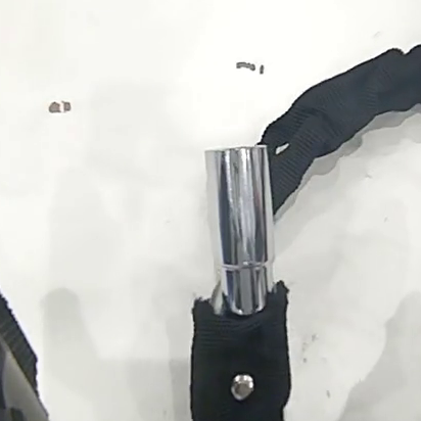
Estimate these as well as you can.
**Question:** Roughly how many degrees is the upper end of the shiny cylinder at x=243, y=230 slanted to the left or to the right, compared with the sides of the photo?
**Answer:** left by 4 degrees

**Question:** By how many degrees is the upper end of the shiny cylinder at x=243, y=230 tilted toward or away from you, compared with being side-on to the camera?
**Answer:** toward by 10 degrees

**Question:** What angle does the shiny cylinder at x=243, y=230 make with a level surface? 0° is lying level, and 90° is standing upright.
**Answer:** 30 degrees

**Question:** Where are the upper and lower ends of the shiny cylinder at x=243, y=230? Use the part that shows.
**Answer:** x=236, y=147 and x=249, y=314

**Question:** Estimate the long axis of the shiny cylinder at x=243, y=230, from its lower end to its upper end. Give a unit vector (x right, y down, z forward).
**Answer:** x=-0.09, y=-0.99, z=-0.13

